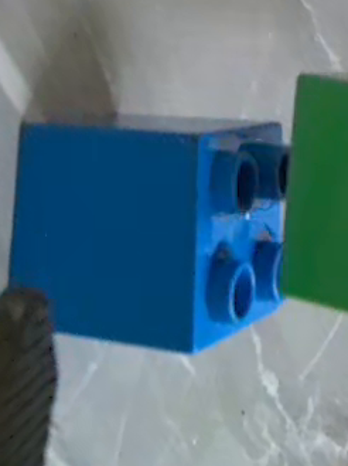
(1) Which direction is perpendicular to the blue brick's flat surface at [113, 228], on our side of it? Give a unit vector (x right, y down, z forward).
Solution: (-0.54, 0.15, -0.83)
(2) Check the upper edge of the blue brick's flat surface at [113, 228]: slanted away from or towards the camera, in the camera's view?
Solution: Towards.
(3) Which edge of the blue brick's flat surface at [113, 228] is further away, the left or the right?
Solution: Left.
